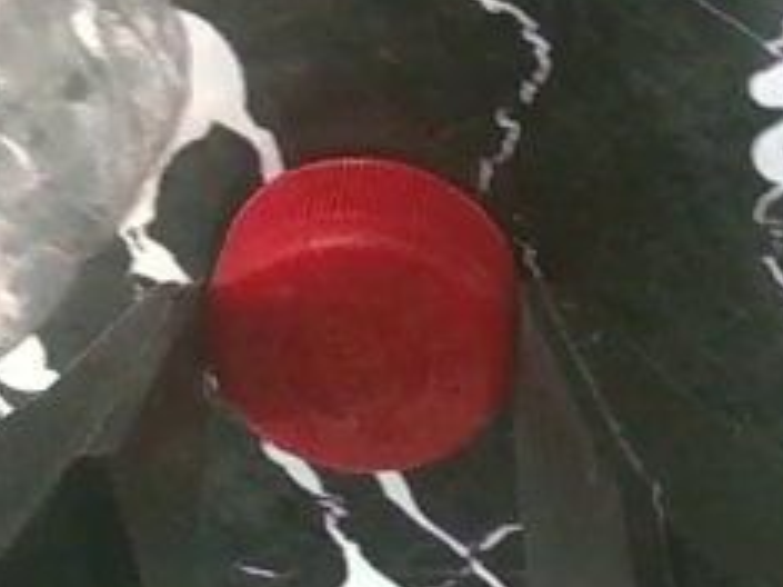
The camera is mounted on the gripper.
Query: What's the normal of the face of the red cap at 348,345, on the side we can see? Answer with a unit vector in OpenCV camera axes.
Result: x=-0.05, y=0.51, z=-0.86
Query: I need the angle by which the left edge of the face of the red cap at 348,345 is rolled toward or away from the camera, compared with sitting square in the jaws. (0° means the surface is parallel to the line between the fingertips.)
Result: Away by 4 degrees.
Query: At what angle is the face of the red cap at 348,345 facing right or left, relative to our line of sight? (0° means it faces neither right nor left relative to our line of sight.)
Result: Left by 5 degrees.
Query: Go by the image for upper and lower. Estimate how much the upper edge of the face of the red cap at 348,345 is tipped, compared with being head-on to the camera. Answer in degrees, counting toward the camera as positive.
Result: 32
